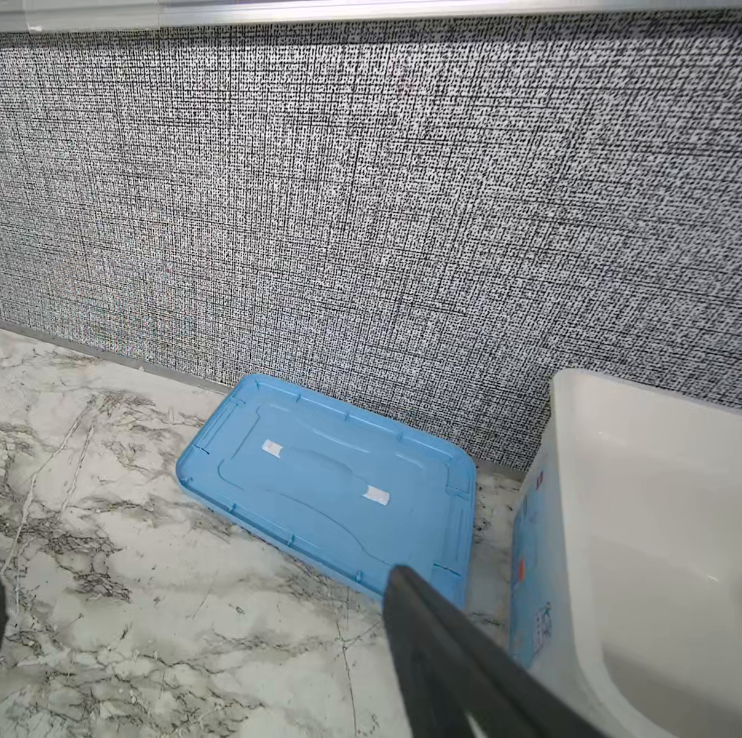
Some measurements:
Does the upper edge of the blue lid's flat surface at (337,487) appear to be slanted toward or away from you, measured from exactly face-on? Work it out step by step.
Normal (right, down, forward): [0.20, -0.79, -0.57]
Result: Away from me
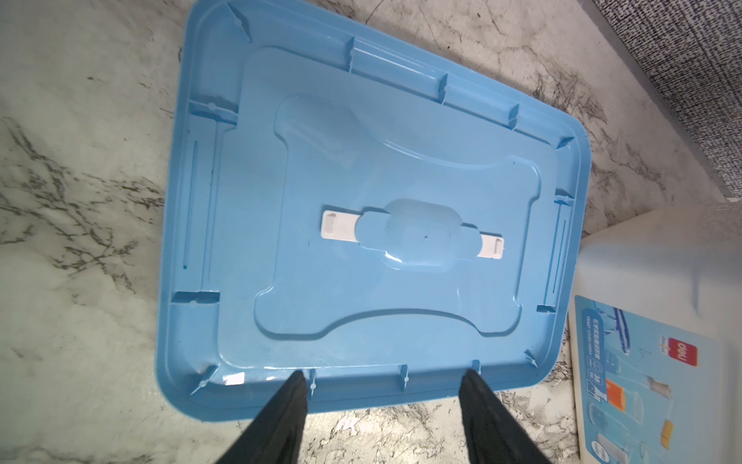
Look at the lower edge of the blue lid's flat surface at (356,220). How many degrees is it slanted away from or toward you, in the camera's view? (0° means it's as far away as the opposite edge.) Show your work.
Normal (right, down, forward): [0.30, 0.08, -0.95]
Result: 2 deg away from me
